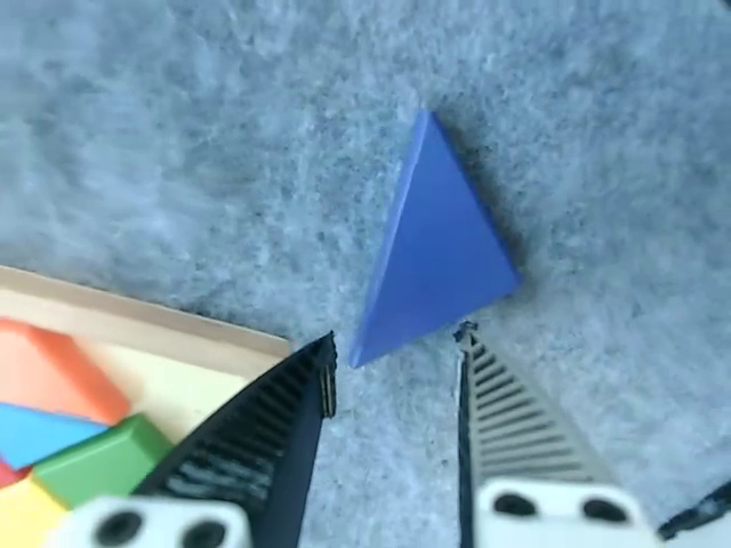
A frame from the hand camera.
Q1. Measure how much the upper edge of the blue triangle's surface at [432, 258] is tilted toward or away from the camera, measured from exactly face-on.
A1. Toward by 24 degrees

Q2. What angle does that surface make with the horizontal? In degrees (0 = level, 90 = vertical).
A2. 2 degrees

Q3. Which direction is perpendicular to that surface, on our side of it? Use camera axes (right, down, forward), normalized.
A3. (-0.01, 0.43, -0.90)

